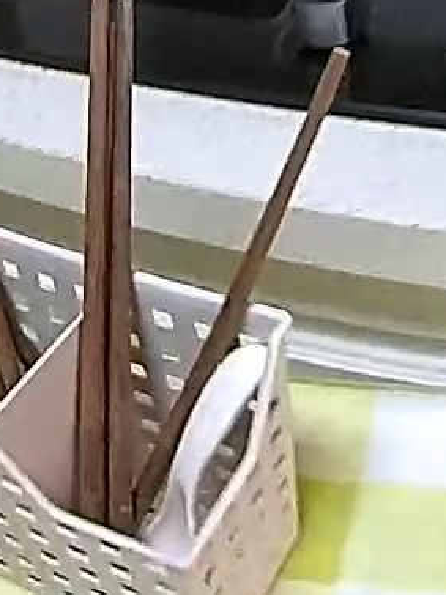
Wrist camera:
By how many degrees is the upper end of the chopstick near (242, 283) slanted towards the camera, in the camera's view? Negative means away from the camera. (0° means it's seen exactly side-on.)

30

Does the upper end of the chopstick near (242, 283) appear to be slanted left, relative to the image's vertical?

No.

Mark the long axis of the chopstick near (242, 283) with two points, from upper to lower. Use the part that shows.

(343, 49) and (134, 510)

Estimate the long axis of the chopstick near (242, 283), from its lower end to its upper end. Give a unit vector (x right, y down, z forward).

x=0.34, y=-0.80, z=-0.49

